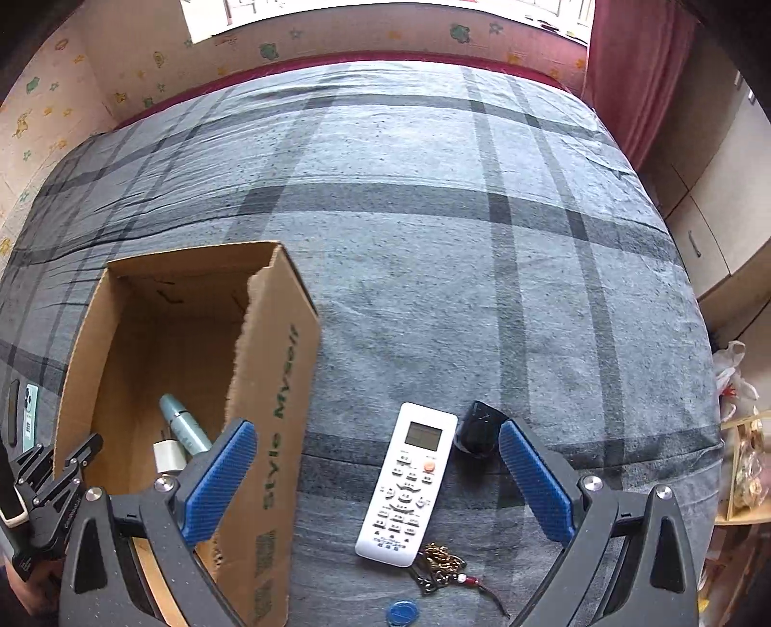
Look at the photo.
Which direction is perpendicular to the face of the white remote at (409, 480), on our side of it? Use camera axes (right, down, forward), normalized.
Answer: (-0.01, -0.51, -0.86)
